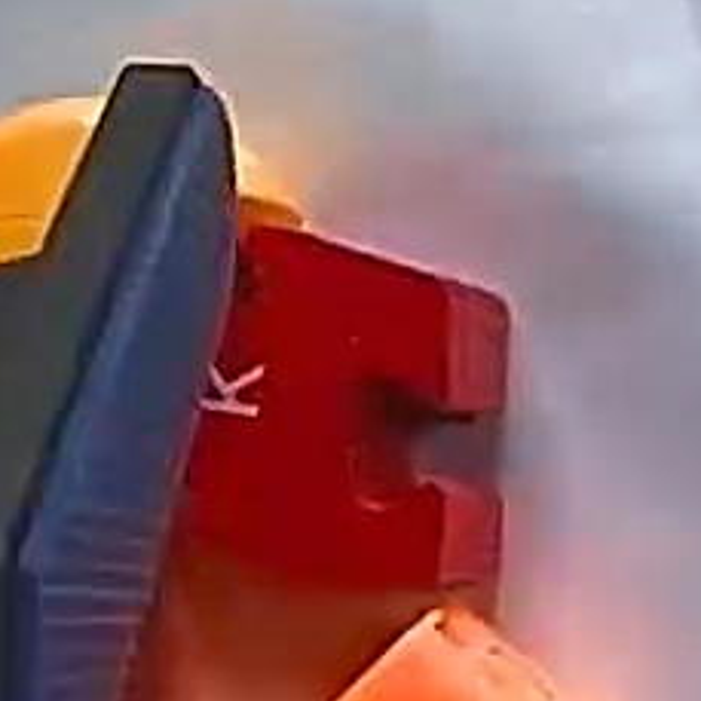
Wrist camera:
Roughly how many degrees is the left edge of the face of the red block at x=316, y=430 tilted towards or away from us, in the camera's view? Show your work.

Normal (right, down, forward): x=-0.38, y=-0.02, z=-0.93
Result: 23° away

